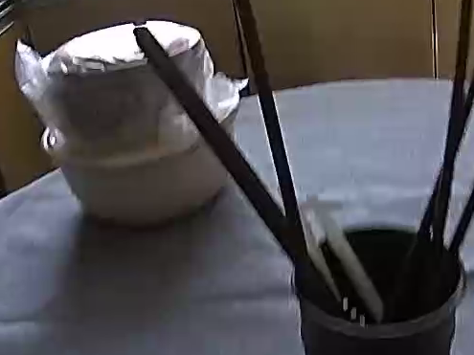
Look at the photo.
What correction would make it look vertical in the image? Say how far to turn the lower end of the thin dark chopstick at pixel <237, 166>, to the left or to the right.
Turn it 35 deg left.
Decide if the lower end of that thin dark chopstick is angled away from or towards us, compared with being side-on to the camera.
Away.
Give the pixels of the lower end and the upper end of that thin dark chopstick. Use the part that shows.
<334, 308> and <136, 27>
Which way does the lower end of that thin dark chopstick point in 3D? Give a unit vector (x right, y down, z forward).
(0.57, 0.80, 0.18)
